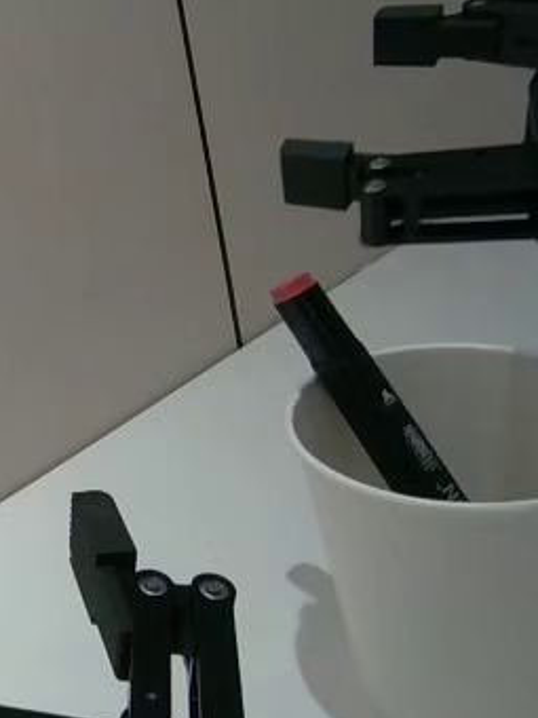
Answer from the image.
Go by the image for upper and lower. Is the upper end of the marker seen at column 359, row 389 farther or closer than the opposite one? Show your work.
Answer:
Ends: upper column 288, row 282; lower column 439, row 510
Axis, lower to upper (right, down, forward): (-0.50, -0.86, -0.10)
Result: Closer.
